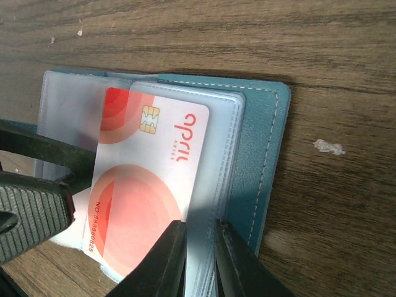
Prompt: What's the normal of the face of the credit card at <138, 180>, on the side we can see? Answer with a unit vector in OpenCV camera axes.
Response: x=-0.42, y=0.04, z=-0.90

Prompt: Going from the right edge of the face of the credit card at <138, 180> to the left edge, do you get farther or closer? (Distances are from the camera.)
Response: farther

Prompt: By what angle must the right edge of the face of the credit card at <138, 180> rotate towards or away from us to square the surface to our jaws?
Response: turn it 25° away from us

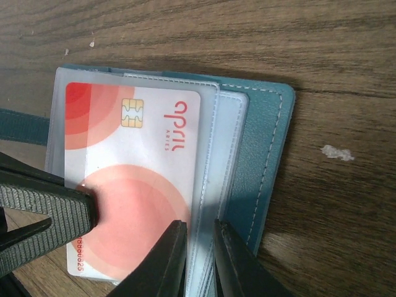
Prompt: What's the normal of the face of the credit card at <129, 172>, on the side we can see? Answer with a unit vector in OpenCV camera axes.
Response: x=-0.12, y=0.14, z=-0.98

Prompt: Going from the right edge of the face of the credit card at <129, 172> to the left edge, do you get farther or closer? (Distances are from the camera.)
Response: farther

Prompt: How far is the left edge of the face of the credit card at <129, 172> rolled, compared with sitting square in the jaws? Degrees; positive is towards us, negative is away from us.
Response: -6

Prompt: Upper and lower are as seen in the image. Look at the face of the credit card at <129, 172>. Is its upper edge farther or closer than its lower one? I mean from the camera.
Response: closer

